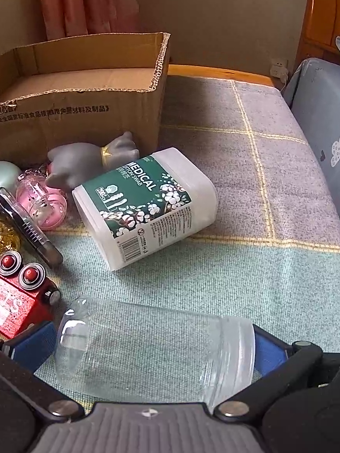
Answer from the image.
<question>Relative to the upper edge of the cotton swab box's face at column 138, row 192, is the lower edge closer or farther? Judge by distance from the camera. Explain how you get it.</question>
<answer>Normal (right, down, forward): [0.00, -0.61, -0.79]
Result: closer</answer>
